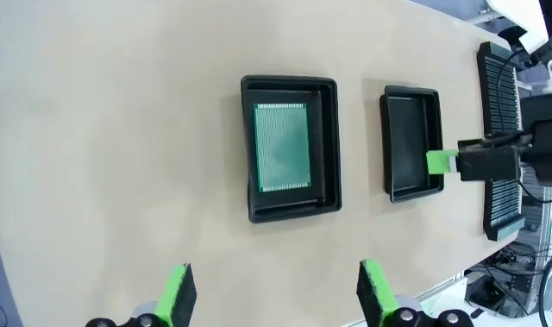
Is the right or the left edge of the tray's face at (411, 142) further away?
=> Right
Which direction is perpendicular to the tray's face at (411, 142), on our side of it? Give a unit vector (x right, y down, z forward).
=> (0.36, 0.03, -0.93)
